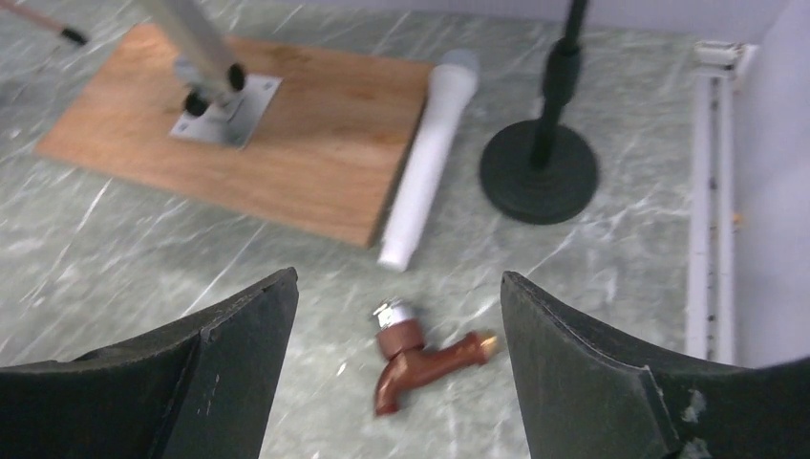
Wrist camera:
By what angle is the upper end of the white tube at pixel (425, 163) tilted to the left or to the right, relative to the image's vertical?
To the right by 17 degrees.
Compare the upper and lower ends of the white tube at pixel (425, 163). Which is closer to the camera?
The lower end.
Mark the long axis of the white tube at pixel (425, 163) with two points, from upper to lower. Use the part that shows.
(461, 48) and (392, 269)
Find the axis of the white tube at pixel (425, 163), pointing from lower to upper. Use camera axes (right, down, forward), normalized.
[0.29, -0.91, 0.30]
